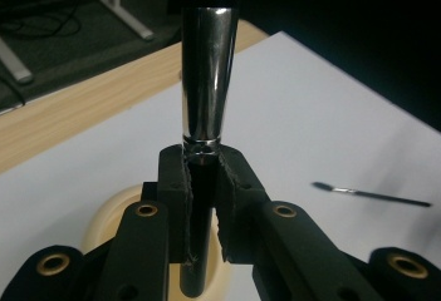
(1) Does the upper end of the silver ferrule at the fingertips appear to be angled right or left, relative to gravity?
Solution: Left
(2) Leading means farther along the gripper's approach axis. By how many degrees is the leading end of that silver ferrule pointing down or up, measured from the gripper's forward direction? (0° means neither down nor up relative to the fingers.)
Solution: 74 degrees down
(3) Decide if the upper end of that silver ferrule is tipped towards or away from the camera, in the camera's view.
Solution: Towards the camera
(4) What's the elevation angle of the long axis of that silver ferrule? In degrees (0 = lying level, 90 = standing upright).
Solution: 66 degrees
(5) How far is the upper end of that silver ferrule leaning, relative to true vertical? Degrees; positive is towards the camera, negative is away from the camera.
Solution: -18
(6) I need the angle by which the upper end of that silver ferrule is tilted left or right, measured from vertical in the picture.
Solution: 3 degrees right
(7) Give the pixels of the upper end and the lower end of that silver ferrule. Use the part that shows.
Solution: column 209, row 8 and column 202, row 157
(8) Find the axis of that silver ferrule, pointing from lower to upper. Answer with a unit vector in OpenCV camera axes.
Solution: [0.07, -0.84, -0.54]
